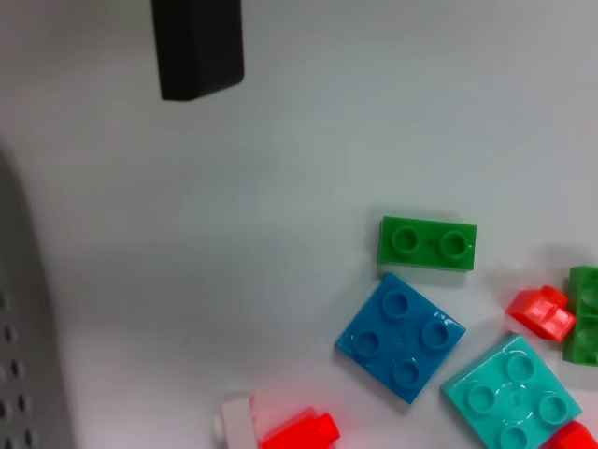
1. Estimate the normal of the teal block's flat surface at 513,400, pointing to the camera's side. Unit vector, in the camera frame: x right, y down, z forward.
x=-0.07, y=-0.11, z=-0.99
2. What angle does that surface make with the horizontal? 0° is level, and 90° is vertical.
2 deg
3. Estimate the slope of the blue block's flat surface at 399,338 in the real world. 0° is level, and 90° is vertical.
2 deg
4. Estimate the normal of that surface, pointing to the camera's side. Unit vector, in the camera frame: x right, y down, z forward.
x=-0.08, y=-0.11, z=-0.99
